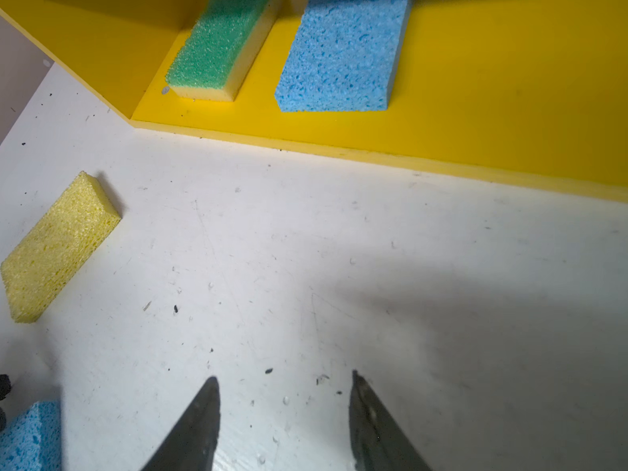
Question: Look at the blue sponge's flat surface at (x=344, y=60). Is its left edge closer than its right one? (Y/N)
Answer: N

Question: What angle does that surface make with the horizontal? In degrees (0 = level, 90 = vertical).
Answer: 1 deg

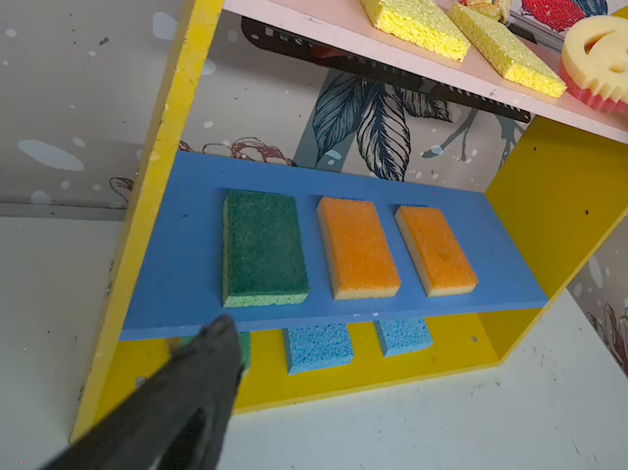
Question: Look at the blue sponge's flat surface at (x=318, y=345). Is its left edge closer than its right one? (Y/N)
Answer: Y

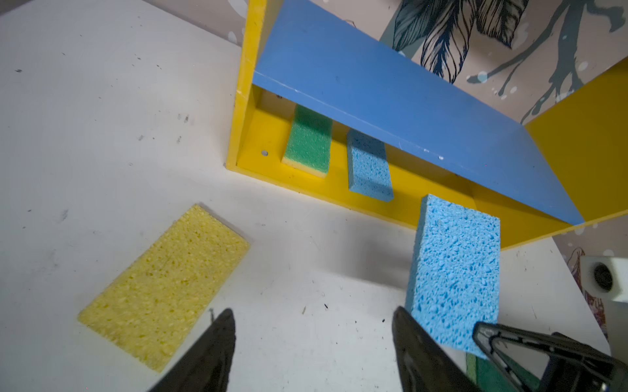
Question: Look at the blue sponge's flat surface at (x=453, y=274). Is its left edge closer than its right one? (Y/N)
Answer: Y

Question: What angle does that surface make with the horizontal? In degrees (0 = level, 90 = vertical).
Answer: 21 deg

